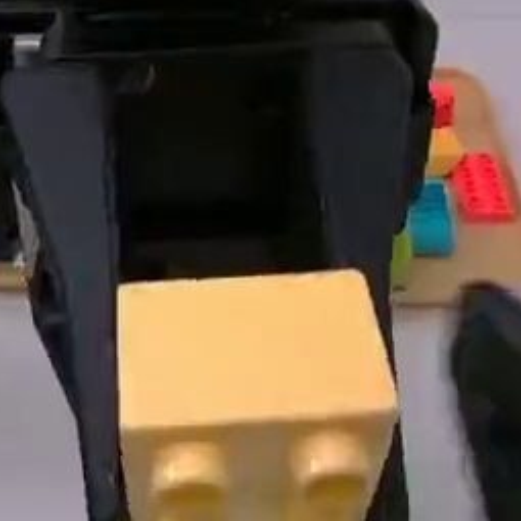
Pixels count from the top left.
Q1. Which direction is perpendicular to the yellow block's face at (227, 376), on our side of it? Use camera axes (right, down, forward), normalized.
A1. x=0.00, y=-0.69, z=-0.72

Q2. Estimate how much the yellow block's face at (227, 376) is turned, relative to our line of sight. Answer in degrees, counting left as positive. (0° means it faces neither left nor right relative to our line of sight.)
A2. 1

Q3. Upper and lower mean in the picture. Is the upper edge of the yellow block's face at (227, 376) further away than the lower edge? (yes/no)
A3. Yes

